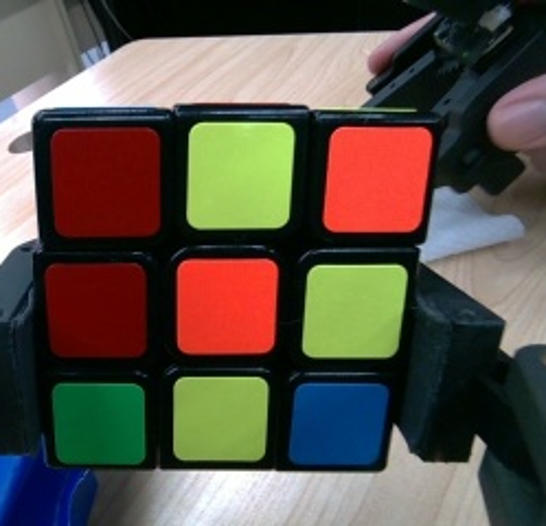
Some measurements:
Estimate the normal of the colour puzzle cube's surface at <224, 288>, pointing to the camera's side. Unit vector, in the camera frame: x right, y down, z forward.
x=0.21, y=0.21, z=-0.95

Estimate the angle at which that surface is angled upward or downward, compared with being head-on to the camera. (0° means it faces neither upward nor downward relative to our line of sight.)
15° down.

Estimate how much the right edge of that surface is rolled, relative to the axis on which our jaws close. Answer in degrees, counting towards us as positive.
1

